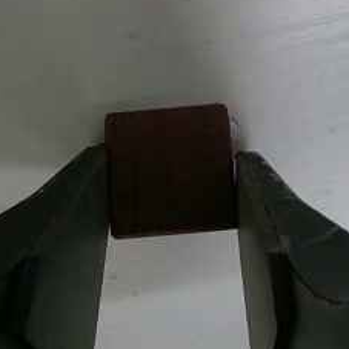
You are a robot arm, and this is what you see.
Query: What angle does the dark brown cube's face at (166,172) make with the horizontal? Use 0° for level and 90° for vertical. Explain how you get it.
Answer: Normal (right, down, forward): x=-0.03, y=0.17, z=-0.98
Up: x=0.04, y=0.67, z=-0.74
Result: 32°
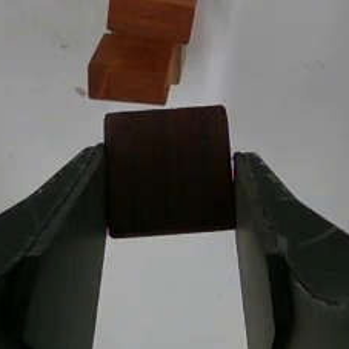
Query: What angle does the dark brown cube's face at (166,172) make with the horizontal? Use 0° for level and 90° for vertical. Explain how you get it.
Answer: Normal (right, down, forward): x=-0.07, y=-0.03, z=-1.00
Up: x=-0.10, y=0.61, z=-0.79
Result: 40°
